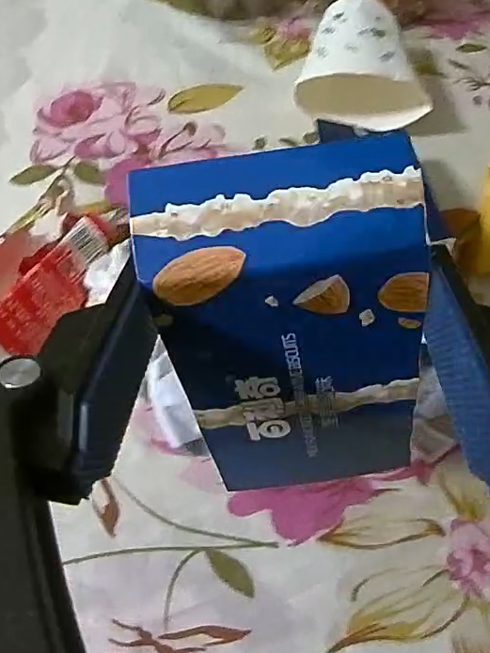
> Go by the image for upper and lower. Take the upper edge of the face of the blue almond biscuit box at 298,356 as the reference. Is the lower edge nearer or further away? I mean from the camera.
Further away.
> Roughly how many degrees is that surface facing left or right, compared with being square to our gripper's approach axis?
5 degrees right.
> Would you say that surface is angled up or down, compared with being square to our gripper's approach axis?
Down.
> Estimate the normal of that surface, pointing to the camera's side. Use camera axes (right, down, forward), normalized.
(0.03, 0.74, -0.68)
